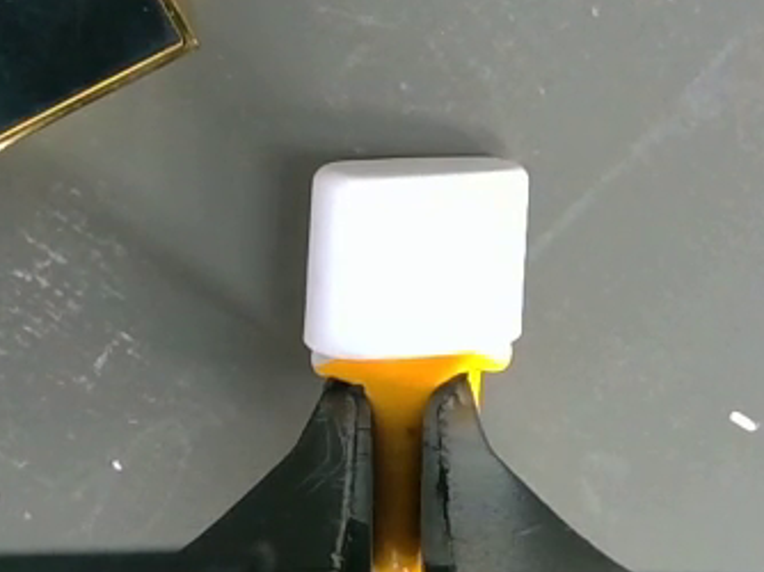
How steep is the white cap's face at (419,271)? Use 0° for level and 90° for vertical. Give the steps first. Normal (right, down, forward): x=0.15, y=0.06, z=-0.99
Up: x=0.20, y=0.43, z=-0.88
Result: 23 degrees.
